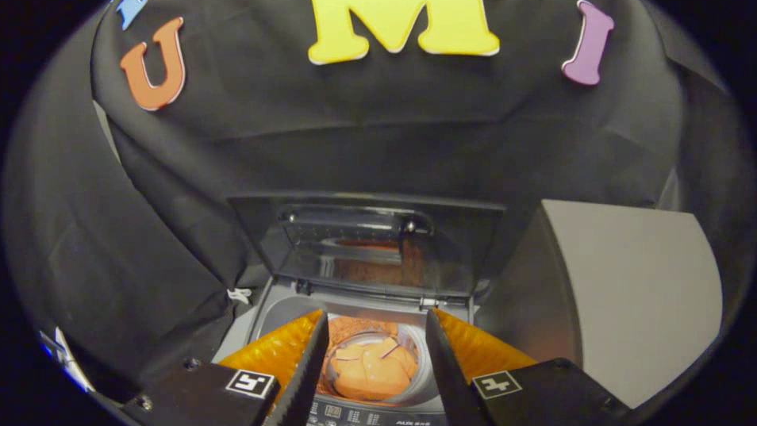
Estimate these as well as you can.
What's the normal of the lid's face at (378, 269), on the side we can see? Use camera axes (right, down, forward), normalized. x=-0.18, y=0.64, z=-0.74
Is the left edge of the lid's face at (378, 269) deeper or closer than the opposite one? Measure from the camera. Deeper.
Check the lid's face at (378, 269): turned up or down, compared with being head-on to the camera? Down.
